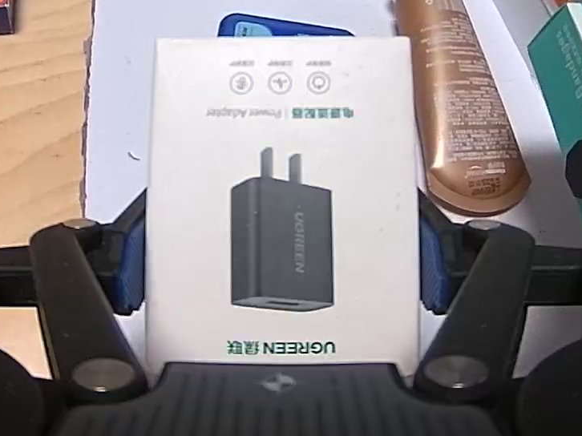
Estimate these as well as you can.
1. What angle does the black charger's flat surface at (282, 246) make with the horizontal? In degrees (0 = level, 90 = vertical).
26 deg
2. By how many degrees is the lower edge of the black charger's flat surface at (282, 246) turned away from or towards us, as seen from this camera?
0 deg
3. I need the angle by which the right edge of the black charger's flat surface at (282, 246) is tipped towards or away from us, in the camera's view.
0 deg
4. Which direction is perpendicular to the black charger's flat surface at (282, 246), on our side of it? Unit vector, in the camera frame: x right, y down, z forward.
(0.01, -0.05, -1.00)
